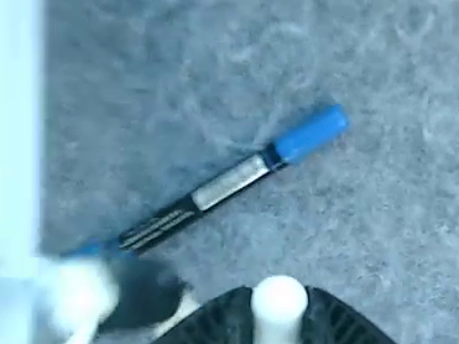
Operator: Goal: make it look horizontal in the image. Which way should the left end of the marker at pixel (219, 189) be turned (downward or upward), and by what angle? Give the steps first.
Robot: Ends: left (83, 270); right (345, 115)
Result: turn it upward by 31°
